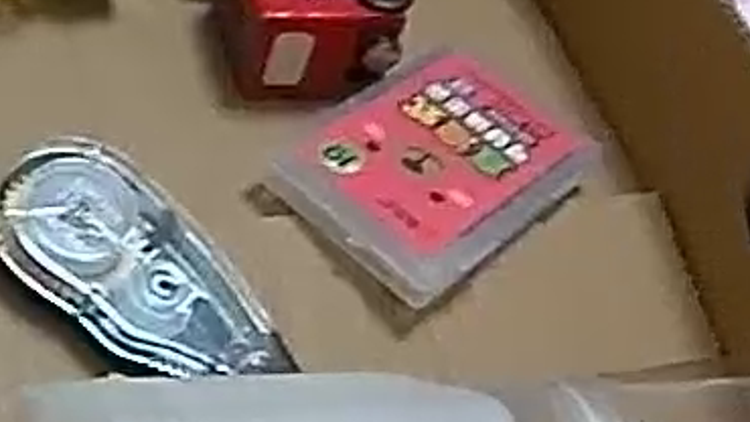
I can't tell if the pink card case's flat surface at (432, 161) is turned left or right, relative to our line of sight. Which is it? right
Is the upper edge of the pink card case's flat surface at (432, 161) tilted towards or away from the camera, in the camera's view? away from the camera
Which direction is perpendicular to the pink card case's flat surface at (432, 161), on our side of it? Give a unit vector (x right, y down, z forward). (0.31, -0.71, -0.63)
